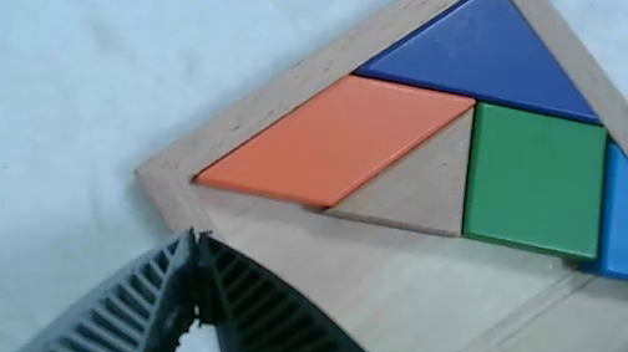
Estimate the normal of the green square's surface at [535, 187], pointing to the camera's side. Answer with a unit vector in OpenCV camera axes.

(0.21, -0.14, -0.97)

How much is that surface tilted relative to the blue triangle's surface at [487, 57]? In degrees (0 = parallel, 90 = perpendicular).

0°

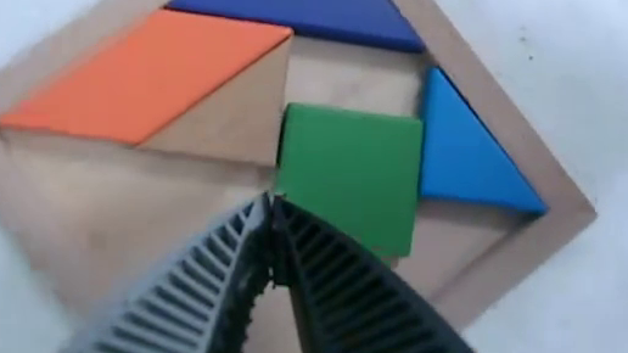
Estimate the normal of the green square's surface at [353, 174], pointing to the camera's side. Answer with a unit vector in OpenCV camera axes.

(0.10, 0.04, -0.99)

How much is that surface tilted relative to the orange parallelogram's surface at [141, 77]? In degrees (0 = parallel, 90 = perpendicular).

2°

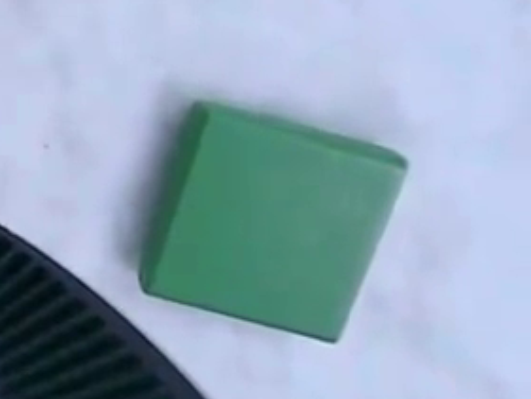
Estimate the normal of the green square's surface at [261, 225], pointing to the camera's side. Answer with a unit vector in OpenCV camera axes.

(0.26, 0.33, -0.91)

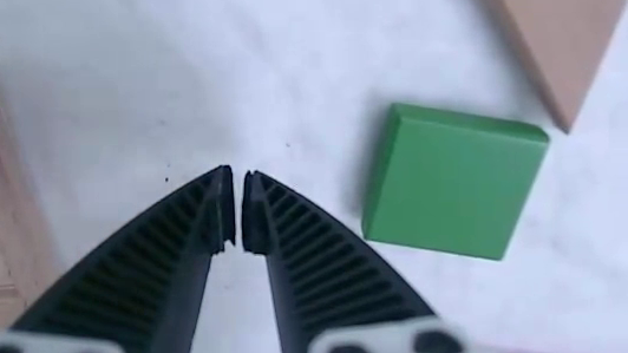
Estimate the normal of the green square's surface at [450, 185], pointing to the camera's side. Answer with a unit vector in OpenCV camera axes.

(0.03, 0.49, -0.87)

